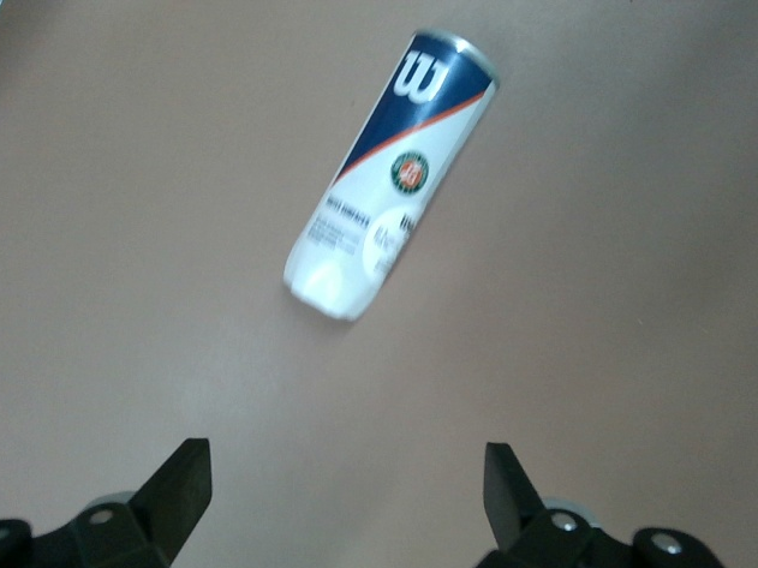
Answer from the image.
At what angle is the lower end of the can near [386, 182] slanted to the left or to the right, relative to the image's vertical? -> to the left by 28°
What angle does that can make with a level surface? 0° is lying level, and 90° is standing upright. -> 2°
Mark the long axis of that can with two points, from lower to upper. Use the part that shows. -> [317, 309] and [464, 39]
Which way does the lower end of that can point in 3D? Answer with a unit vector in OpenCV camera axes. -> [-0.48, 0.87, 0.13]
